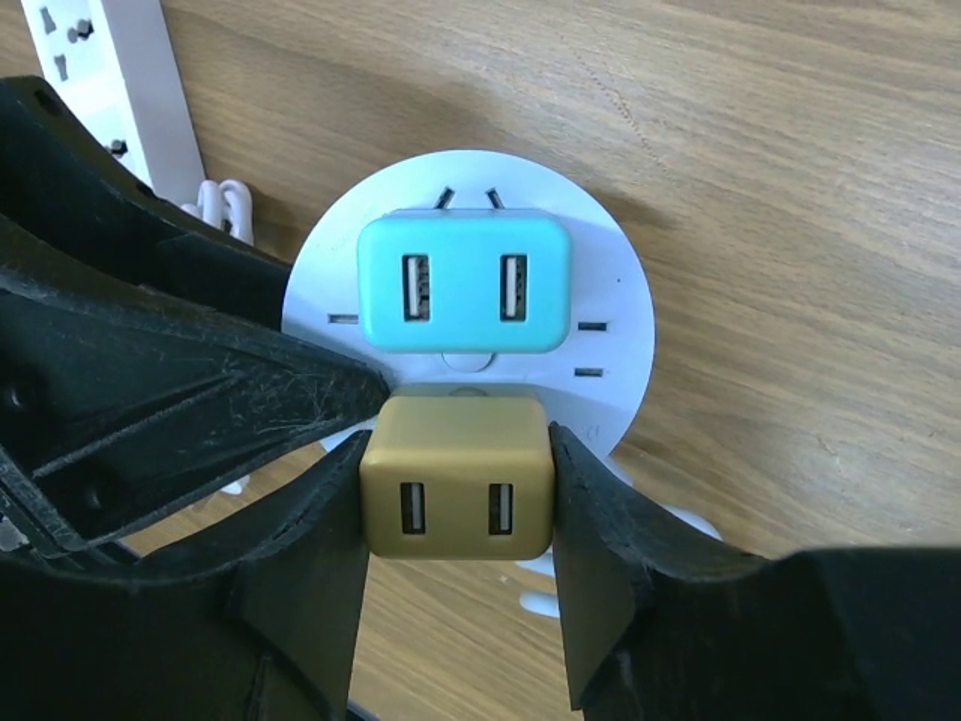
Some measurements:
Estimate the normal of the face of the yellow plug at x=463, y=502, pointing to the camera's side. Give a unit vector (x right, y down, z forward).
(-0.01, 0.29, -0.96)
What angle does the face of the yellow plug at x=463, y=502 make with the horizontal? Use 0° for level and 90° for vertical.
23°
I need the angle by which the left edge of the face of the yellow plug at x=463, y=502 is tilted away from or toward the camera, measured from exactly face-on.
2° away
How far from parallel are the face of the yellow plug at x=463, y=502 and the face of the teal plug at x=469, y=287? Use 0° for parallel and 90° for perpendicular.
4°
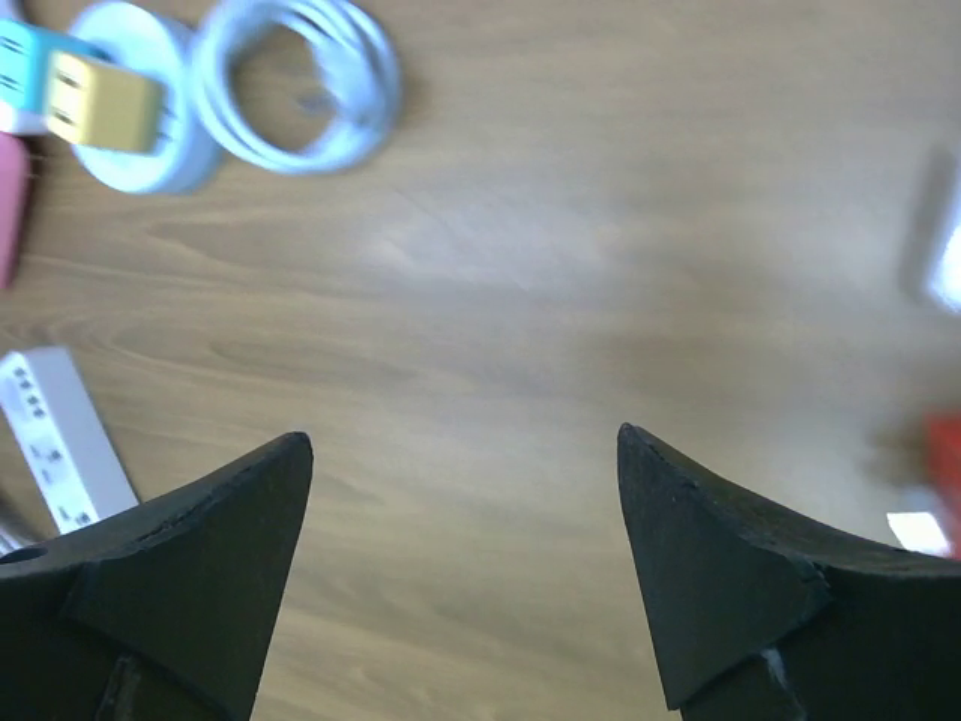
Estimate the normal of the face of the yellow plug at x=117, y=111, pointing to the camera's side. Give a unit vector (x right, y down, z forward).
(0.84, 0.44, -0.33)
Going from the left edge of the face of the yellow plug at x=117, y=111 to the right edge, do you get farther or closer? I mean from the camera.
farther
